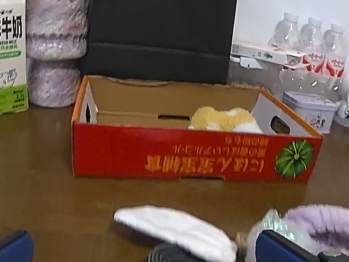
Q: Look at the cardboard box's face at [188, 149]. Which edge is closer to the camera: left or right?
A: left
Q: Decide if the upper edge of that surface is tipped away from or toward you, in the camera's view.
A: toward
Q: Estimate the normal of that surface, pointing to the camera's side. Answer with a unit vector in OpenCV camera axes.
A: (0.16, 0.43, -0.89)
